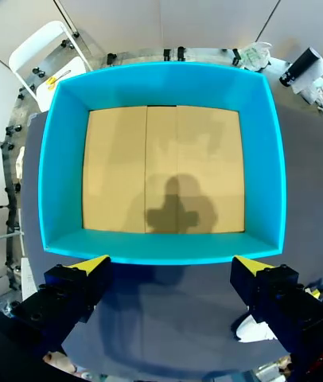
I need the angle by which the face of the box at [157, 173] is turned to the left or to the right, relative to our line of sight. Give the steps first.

Normal (right, down, forward): (-0.06, -0.02, -1.00)
Result: To the left by 5°.

